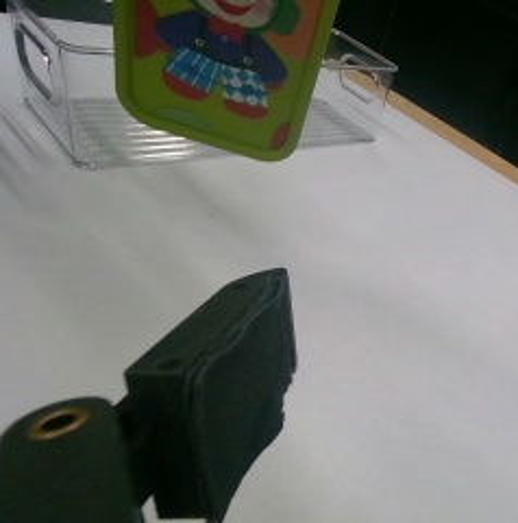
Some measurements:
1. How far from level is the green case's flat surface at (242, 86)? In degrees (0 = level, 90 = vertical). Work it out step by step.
Normal (right, down, forward): [-0.19, 0.69, -0.70]
Up: [0.12, -0.77, -0.62]
Result: 83 degrees
